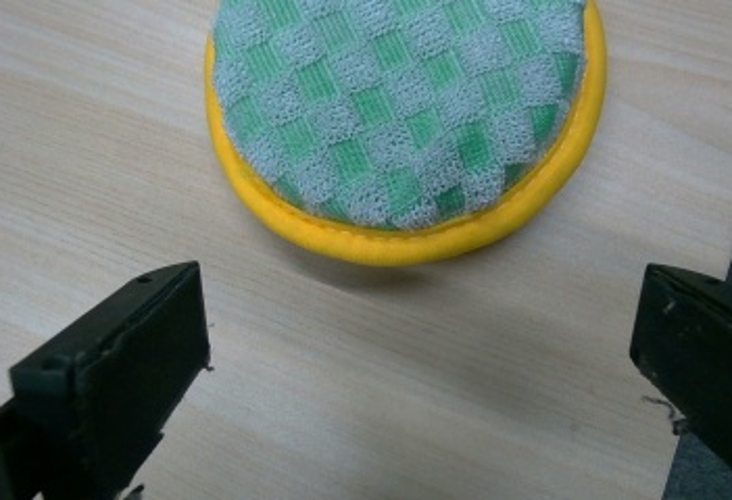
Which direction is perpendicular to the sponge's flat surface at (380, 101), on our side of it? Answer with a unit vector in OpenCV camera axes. (-0.15, -0.10, -0.98)
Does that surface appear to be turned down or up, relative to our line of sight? Up.
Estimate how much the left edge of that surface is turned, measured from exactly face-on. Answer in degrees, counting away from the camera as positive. 7
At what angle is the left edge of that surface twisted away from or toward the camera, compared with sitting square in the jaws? Away from the camera by 7 degrees.
